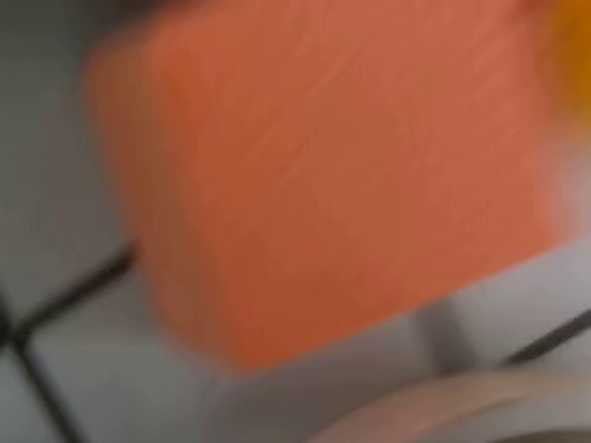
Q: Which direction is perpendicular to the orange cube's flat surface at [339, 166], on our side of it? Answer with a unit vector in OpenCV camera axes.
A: x=0.28, y=0.13, z=-0.95
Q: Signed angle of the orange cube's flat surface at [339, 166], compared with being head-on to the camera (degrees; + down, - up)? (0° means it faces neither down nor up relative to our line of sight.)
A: 6
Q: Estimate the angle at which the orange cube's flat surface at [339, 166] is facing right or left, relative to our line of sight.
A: Right by 18 deg
